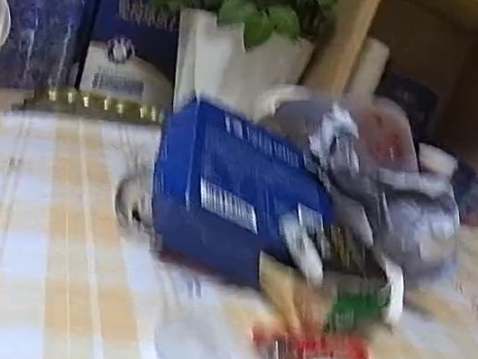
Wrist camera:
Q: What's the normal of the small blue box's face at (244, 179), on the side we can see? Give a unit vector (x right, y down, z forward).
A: (0.54, -0.70, -0.46)
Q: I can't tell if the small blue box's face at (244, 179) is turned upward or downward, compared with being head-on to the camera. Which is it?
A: up
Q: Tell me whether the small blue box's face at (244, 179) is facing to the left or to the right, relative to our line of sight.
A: right
